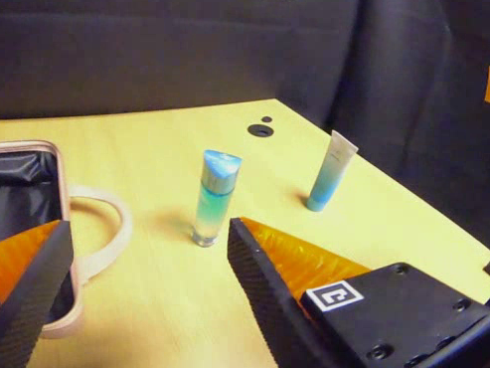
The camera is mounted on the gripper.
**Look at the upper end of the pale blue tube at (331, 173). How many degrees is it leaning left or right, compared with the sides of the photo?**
24° right

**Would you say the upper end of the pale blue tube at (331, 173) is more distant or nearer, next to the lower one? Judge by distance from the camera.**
nearer

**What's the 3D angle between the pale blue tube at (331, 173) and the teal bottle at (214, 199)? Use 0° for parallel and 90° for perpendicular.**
4°

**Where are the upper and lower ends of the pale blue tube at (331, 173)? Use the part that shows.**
(347, 134) and (313, 211)

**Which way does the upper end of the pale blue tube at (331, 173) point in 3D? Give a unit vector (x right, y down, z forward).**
x=0.10, y=-0.65, z=-0.76

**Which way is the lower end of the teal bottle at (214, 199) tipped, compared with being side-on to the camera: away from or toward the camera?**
away

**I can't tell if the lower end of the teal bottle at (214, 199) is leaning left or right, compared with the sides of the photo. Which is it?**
left

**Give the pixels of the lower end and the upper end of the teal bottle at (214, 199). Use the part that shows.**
(202, 246) and (224, 151)

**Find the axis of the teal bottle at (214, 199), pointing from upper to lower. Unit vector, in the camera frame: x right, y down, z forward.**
x=-0.16, y=0.67, z=0.72

